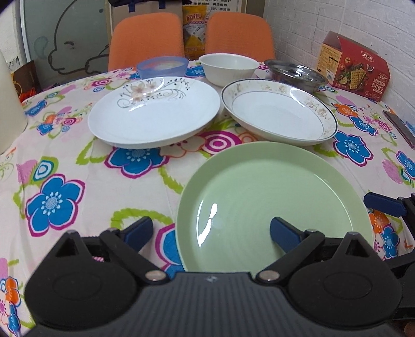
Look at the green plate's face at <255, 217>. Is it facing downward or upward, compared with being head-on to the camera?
up
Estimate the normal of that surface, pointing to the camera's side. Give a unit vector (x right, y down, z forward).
x=0.03, y=-0.68, z=-0.74
